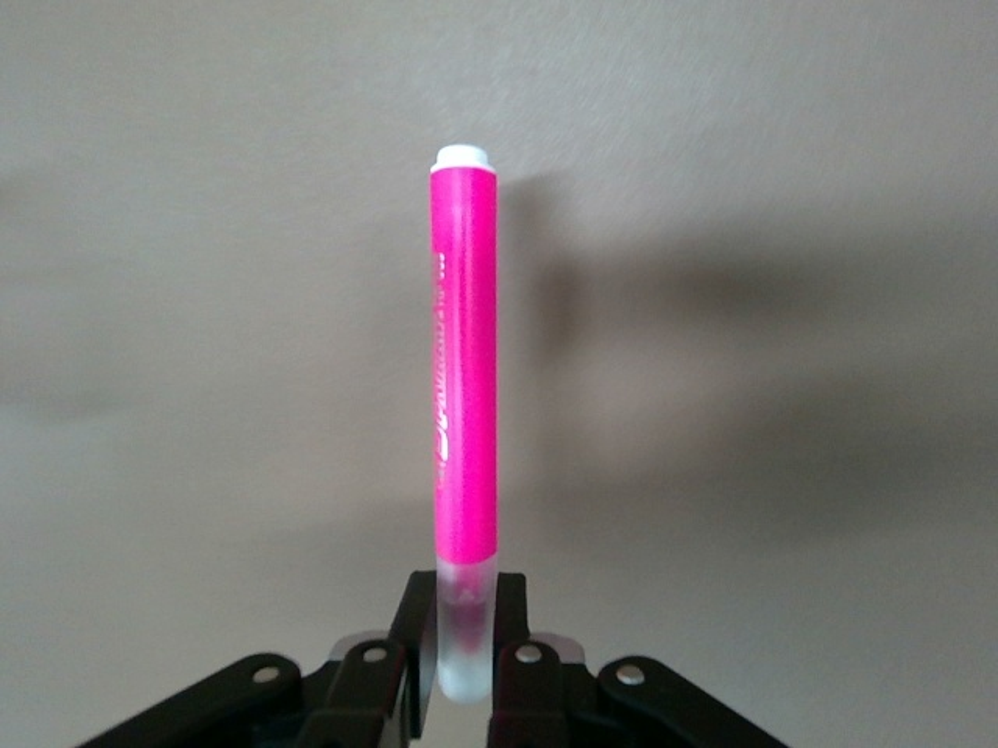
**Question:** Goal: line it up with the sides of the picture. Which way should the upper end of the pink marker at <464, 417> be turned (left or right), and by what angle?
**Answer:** turn it right by 1 degree

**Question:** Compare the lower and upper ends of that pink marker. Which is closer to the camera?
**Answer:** the upper end

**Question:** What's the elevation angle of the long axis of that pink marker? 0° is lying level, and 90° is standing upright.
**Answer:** 11 degrees

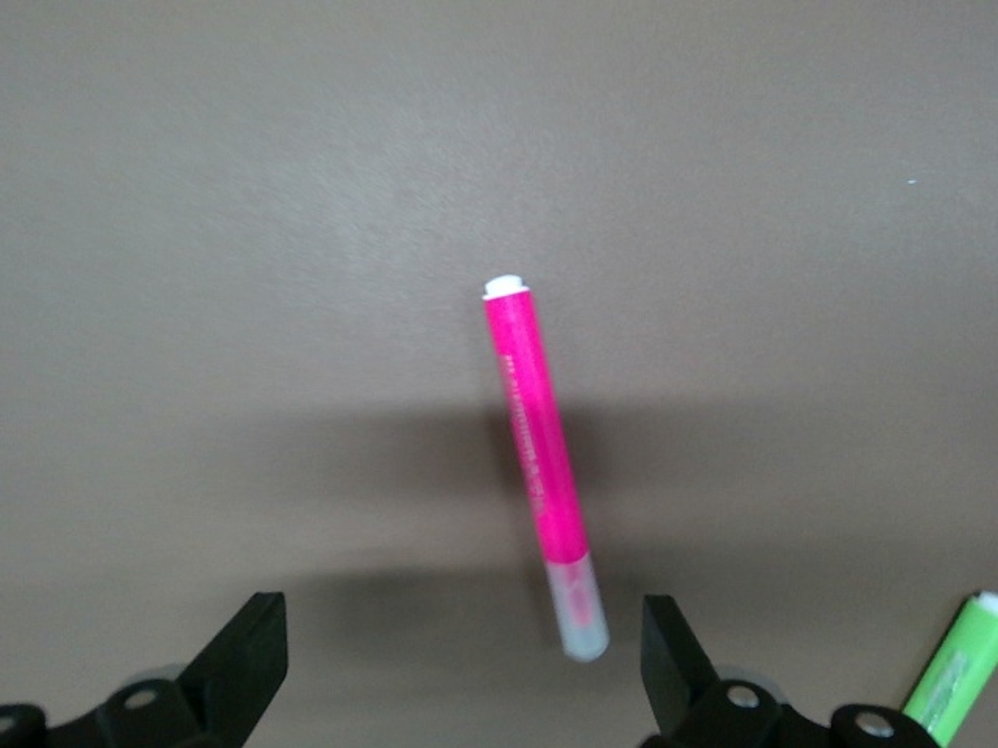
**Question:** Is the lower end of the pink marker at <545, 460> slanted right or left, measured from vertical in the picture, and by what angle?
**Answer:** right by 13 degrees

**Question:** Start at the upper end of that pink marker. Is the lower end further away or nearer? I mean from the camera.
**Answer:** further away

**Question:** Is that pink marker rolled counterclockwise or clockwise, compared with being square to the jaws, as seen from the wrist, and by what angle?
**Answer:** counterclockwise by 12 degrees

